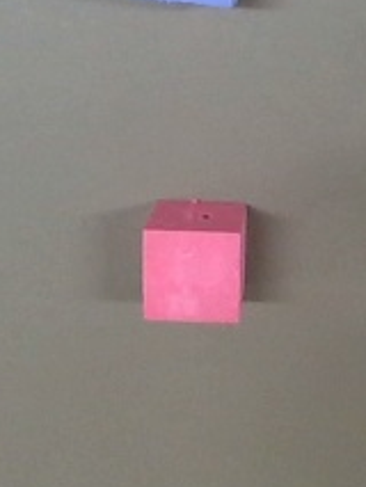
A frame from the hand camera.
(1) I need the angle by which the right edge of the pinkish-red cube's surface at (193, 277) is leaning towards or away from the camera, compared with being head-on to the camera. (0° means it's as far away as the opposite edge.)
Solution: Towards by 5 degrees
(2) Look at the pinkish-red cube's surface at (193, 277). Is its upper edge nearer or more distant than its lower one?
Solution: Nearer
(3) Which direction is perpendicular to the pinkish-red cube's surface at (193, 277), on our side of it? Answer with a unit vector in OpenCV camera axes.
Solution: [-0.10, 0.33, -0.94]
